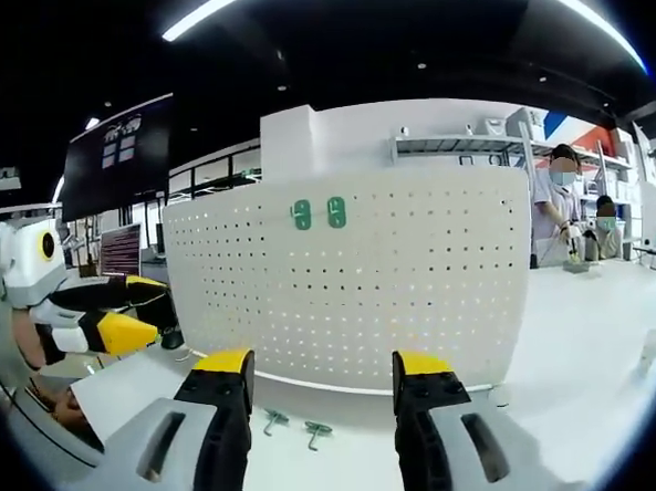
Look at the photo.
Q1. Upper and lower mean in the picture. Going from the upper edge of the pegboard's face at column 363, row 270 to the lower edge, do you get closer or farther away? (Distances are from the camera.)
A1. Farther away

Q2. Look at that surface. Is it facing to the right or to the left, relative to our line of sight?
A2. Left

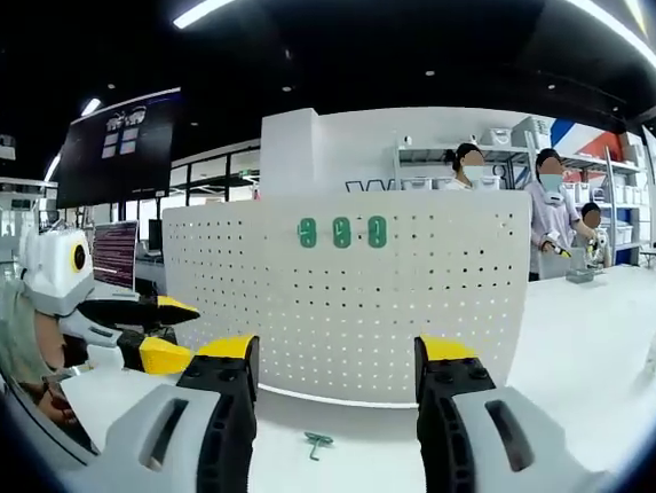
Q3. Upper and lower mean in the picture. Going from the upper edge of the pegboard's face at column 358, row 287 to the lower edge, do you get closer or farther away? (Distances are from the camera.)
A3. Farther away

